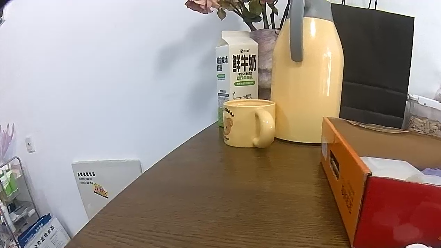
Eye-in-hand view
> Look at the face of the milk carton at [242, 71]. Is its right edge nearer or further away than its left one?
further away
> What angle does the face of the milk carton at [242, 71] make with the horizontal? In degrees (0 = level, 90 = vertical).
88°
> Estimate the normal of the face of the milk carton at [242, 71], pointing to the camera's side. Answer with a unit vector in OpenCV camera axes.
(0.41, 0.15, -0.90)
